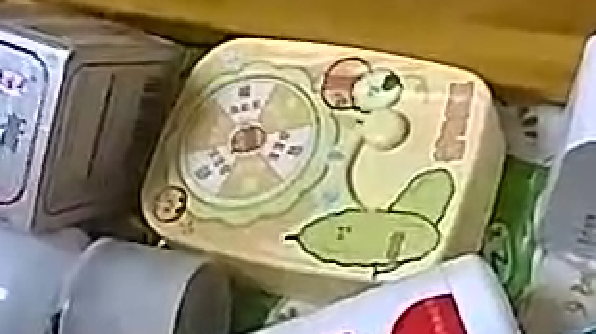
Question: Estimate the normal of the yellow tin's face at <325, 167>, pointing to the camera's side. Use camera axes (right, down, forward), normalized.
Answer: (-0.30, -0.46, -0.83)

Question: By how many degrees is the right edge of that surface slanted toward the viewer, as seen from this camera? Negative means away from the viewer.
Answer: 18

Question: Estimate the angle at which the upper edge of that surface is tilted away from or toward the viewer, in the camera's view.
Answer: 29 degrees away.

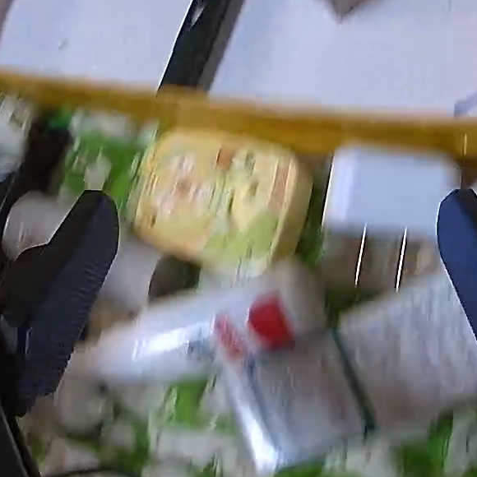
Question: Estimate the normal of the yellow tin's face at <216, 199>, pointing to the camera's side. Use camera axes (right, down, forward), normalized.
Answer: (-0.41, -0.14, -0.90)

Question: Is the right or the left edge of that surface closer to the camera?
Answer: Right.

